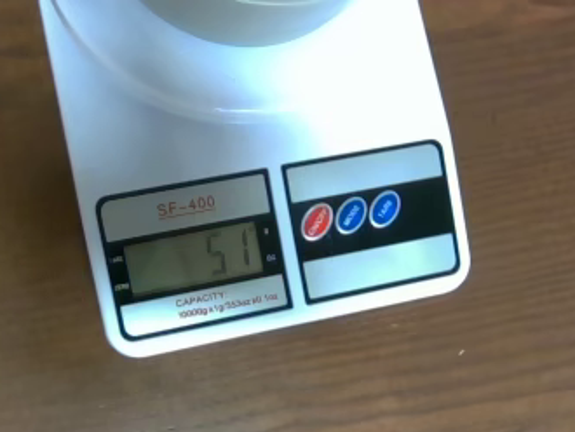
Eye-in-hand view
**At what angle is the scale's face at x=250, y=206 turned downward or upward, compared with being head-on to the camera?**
Up by 9 degrees

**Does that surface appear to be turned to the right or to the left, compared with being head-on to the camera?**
Right

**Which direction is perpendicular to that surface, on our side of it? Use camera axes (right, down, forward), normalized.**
[0.28, -0.14, -0.95]

